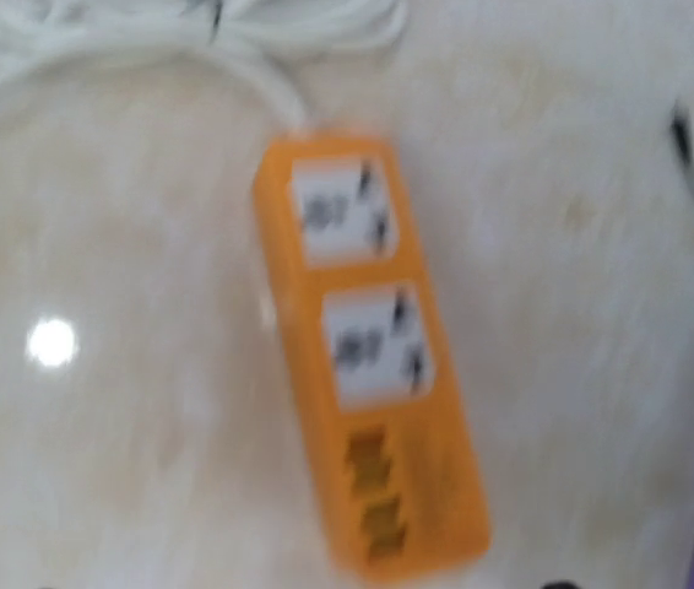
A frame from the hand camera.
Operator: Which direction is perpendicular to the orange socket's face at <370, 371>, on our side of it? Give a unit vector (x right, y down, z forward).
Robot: [0.28, -0.27, -0.92]
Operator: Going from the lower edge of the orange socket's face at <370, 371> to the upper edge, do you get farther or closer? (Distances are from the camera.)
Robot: Farther
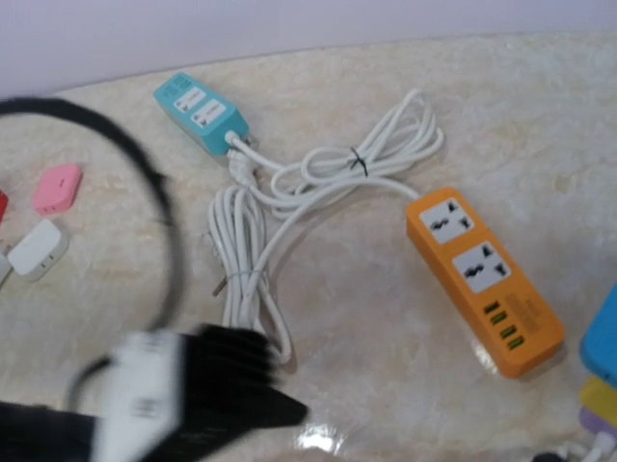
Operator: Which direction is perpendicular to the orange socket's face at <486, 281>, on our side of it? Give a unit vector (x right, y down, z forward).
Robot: [-0.22, -0.55, -0.81]
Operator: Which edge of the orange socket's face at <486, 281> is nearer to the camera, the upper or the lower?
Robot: Lower
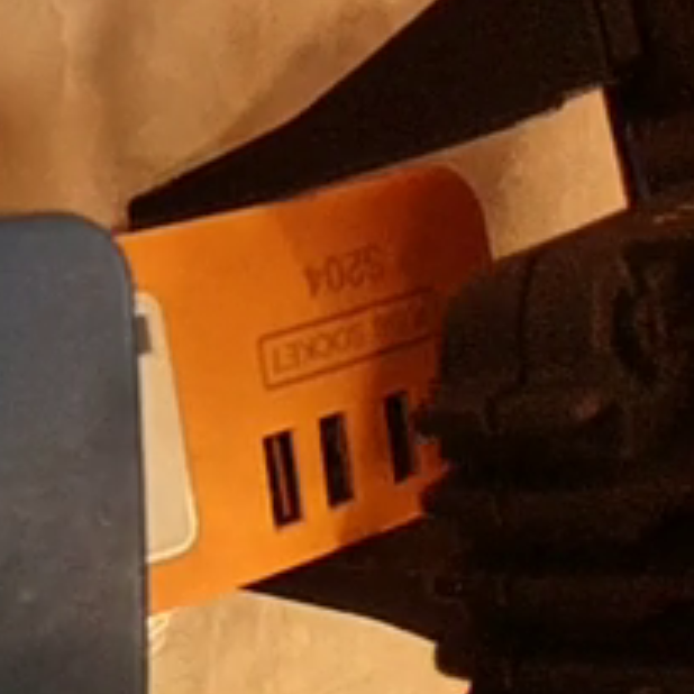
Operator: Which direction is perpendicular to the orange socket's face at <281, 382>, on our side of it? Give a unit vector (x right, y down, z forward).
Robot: [0.53, 0.02, -0.85]
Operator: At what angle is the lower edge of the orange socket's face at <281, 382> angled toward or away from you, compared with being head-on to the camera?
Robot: 3 degrees away
